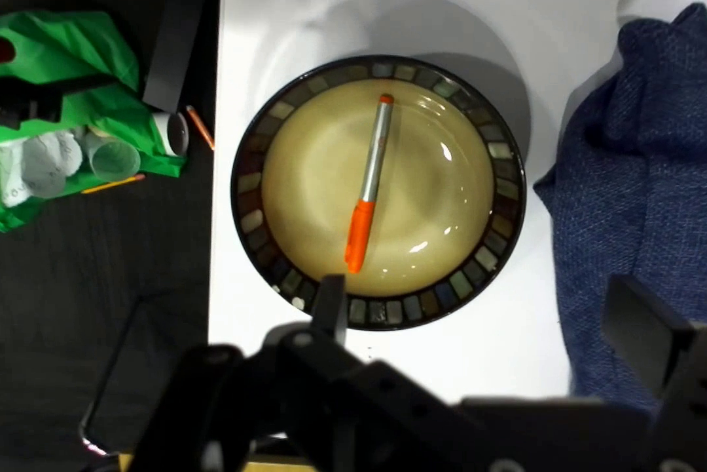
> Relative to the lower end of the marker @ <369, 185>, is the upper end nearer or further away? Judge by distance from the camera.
nearer
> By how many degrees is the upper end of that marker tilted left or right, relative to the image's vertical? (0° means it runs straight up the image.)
right by 12°
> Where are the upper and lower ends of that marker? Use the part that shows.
<388, 94> and <351, 272>
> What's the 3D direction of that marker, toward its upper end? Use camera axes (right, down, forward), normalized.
[0.19, -0.93, -0.30]
